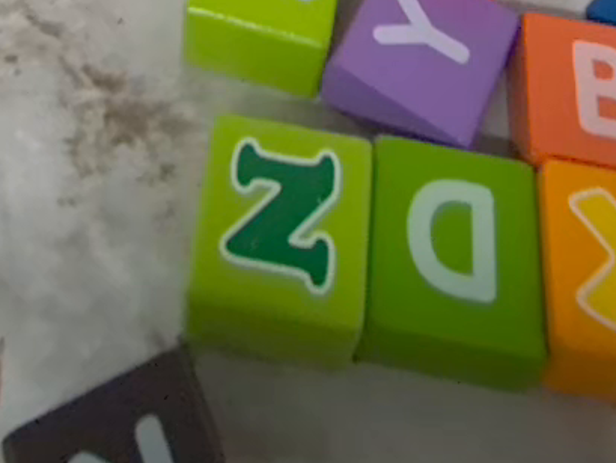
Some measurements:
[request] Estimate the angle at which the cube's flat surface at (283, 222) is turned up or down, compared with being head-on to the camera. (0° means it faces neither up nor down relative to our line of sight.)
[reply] Up by 22 degrees
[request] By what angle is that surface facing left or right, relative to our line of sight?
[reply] Right by 6 degrees
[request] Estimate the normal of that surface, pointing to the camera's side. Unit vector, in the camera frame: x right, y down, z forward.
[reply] (0.11, -0.37, -0.92)
